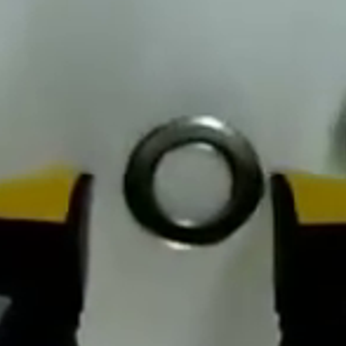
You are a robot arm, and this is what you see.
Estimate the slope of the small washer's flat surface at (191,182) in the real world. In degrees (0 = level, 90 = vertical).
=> 1°
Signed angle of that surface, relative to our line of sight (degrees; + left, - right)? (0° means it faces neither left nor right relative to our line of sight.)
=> -2
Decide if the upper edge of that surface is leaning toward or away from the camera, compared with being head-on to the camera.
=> toward
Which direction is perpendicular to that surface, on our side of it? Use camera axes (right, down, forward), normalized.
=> [0.00, 0.13, -0.99]
